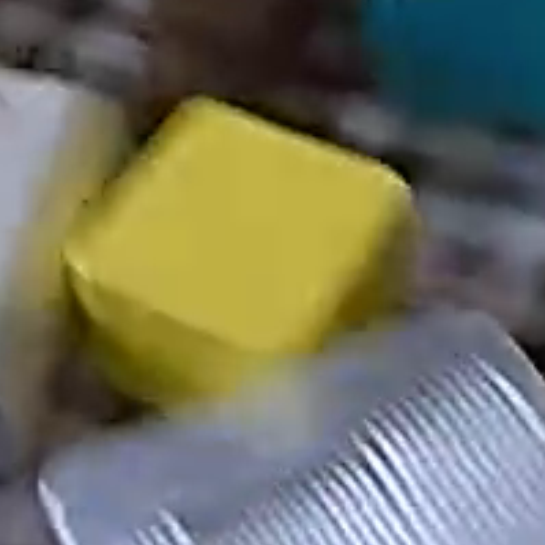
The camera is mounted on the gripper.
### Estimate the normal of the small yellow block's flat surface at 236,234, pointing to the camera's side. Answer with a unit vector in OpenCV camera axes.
(-0.11, -0.56, -0.82)

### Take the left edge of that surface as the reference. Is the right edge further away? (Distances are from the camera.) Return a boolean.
False

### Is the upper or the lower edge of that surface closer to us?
Lower

